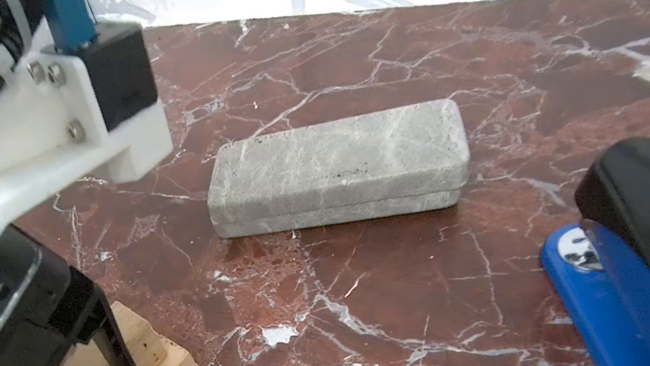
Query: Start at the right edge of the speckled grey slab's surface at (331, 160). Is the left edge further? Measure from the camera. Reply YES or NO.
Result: YES
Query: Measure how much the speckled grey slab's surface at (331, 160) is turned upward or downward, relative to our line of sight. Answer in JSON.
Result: {"direction": "up", "degrees": 54}
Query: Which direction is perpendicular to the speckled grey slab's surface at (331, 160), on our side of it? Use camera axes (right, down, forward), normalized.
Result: (-0.13, -0.78, -0.62)
